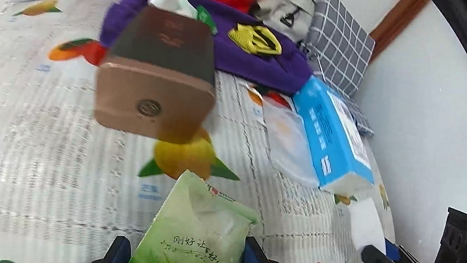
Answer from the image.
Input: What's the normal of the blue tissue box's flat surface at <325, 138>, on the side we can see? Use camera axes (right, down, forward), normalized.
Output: (-0.88, -0.23, -0.43)
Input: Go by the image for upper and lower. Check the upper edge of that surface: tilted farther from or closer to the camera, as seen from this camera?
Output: farther
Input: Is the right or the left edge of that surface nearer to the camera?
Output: right
